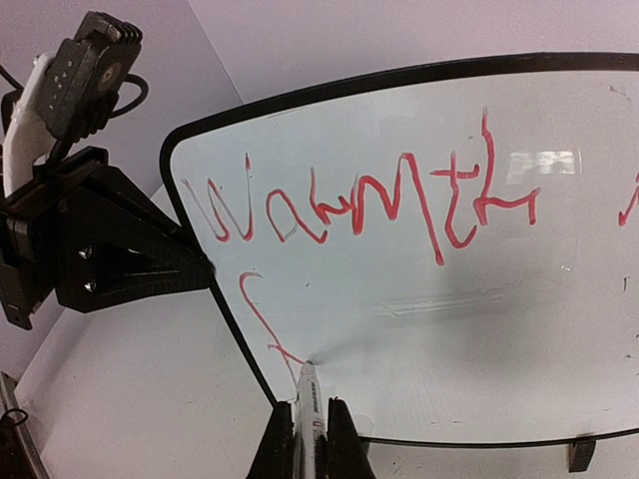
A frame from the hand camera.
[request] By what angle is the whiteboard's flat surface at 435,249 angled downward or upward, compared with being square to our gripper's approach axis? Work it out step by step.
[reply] Normal (right, down, forward): (-0.30, 0.49, -0.81)
Fingers: (-0.02, -0.44, 0.90)
Result: 5° down
